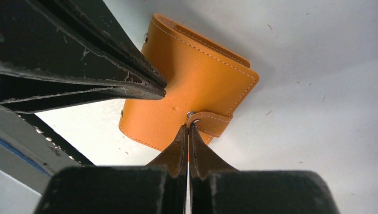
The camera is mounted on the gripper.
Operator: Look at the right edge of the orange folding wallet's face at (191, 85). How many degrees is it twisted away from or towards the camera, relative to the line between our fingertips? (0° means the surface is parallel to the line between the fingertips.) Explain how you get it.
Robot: Normal (right, down, forward): [-0.16, 0.56, -0.81]
Line between the fingertips: [1.00, 0.00, 0.00]
Result: Towards the camera by 9°.
